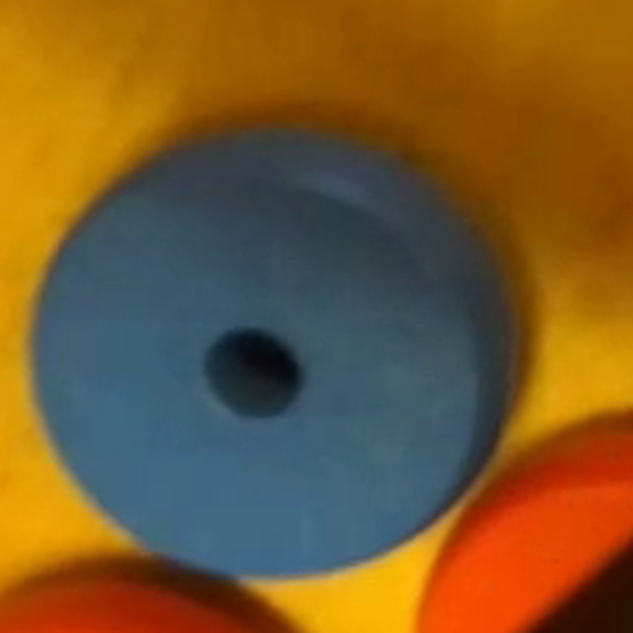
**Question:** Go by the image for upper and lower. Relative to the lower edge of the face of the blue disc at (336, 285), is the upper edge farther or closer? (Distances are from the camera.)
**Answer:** closer

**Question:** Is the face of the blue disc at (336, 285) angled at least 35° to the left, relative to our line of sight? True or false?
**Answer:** false

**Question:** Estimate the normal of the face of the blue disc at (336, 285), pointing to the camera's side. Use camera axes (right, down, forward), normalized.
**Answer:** (-0.34, 0.36, -0.87)

